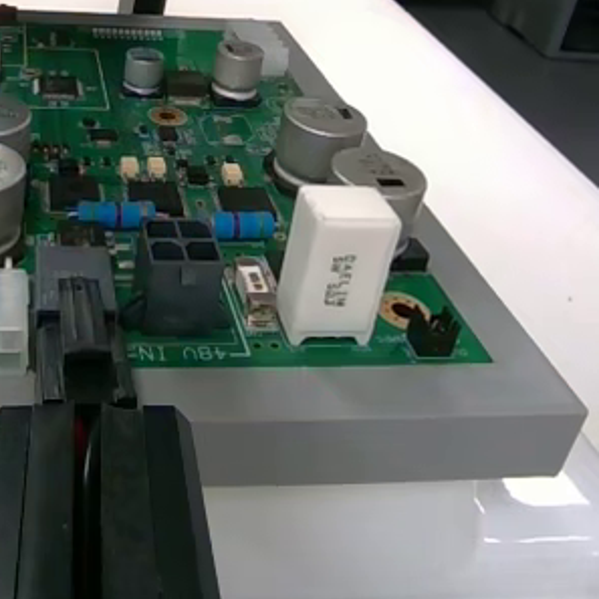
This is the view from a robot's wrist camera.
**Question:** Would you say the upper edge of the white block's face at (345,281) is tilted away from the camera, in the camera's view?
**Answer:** No.

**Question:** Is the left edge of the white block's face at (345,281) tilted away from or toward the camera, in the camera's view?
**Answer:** Toward the camera.

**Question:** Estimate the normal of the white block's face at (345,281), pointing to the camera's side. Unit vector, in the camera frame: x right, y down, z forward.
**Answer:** [0.24, 0.59, -0.77]

